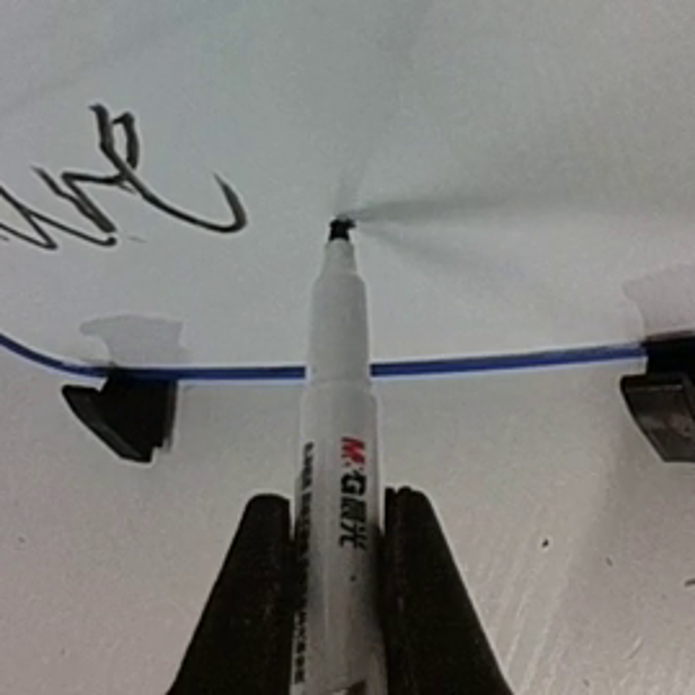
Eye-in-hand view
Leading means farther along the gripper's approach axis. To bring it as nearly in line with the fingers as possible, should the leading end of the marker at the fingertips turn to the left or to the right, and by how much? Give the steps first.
Ends: upper (341, 220); lower (338, 694)
Axis, lower to upper (right, down, forward): x=0.00, y=-0.68, z=0.73
Fingers: x=-0.01, y=-0.69, z=0.72
Result: 0 deg
